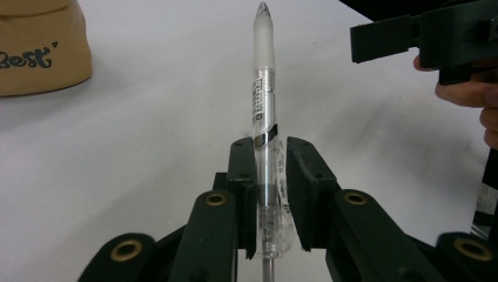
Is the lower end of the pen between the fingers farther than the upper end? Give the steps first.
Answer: Ends: lower (270, 281); upper (260, 3)
Axis, upper to lower (right, down, forward): (0.01, 0.93, -0.36)
Result: no
